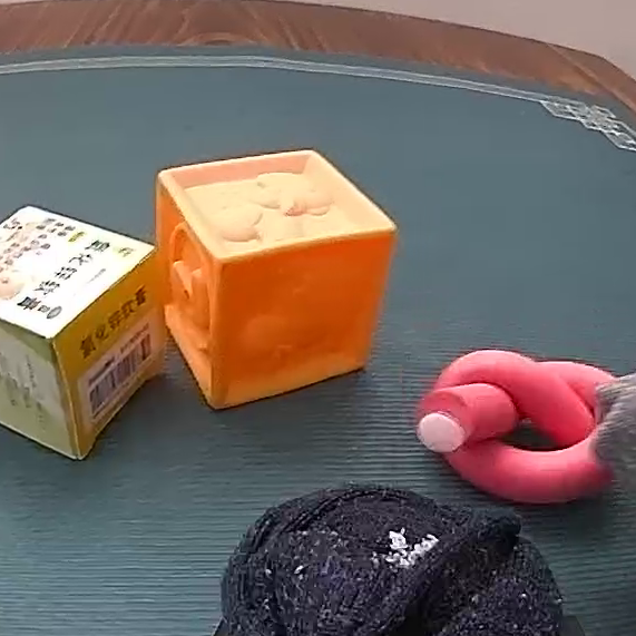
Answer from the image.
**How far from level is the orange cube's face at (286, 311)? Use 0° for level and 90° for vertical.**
88°

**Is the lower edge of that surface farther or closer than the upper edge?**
Farther

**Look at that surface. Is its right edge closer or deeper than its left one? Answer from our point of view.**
Deeper

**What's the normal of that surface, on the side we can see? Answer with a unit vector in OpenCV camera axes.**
[0.45, 0.57, -0.69]

